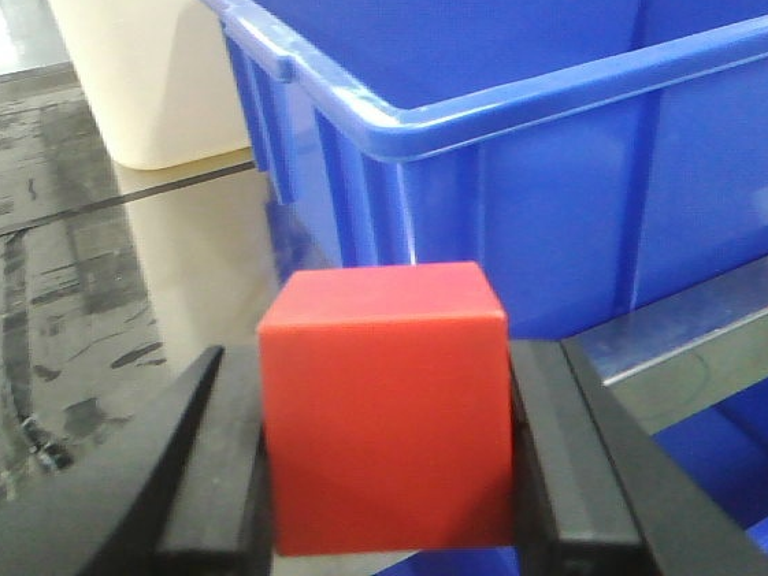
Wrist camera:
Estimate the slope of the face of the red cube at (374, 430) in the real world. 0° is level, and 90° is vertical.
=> 77°
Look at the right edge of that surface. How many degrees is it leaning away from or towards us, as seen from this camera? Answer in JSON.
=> {"direction": "away", "degrees": 3}
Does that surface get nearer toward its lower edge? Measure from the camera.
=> No
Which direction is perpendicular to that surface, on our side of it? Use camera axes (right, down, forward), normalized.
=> [0.05, 0.42, -0.90]
